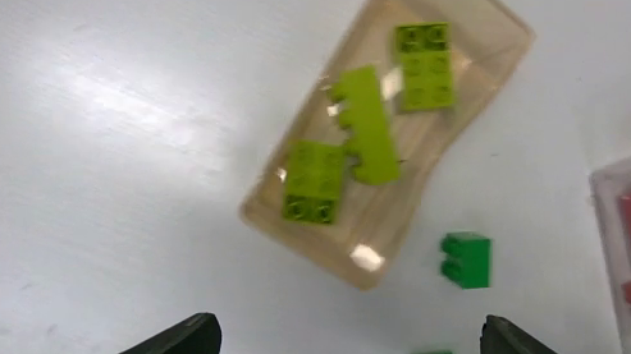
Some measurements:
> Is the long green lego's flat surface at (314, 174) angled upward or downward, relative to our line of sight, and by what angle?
down by 4 degrees
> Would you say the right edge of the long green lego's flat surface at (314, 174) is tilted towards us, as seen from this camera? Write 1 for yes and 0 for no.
0
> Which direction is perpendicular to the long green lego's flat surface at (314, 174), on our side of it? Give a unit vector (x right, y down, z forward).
[0.14, 0.07, -0.99]
